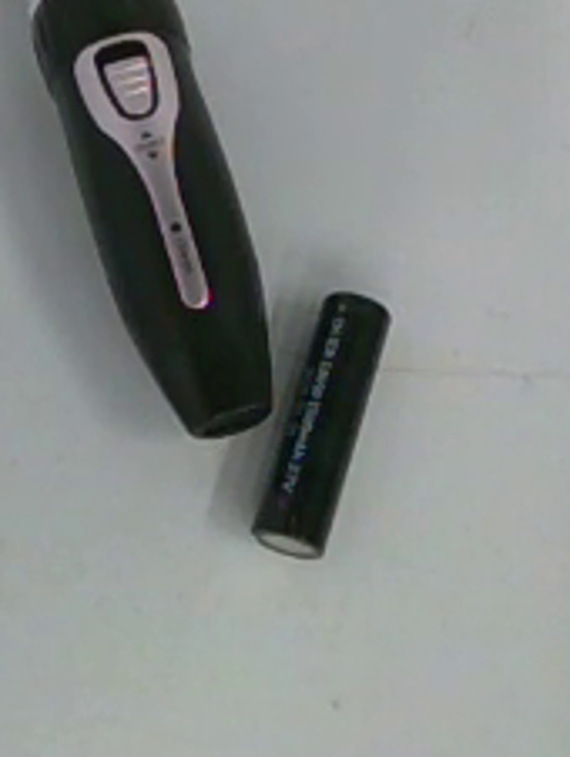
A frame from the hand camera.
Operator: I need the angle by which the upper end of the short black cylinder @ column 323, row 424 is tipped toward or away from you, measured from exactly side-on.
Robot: Away from me by 19 degrees.
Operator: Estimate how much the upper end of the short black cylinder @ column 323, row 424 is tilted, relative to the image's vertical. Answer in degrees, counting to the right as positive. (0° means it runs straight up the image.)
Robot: 17
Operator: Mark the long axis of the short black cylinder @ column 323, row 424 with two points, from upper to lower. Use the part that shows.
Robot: column 361, row 296 and column 283, row 553
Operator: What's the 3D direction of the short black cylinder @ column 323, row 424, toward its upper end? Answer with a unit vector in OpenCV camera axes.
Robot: (0.29, -0.90, 0.34)
